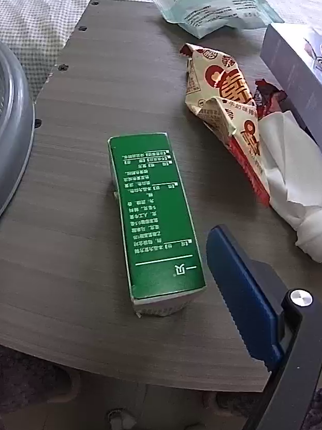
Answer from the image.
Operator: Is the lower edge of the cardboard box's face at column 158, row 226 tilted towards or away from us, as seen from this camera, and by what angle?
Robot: Towards us by 25 deg
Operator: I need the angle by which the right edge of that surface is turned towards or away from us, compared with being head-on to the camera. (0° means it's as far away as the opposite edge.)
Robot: Away from us by 6 deg
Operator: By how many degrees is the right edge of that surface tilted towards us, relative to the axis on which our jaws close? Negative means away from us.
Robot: 5
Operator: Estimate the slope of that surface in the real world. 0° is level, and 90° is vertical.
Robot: 4 deg
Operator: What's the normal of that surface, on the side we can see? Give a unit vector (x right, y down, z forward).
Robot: x=0.11, y=-0.46, z=-0.88
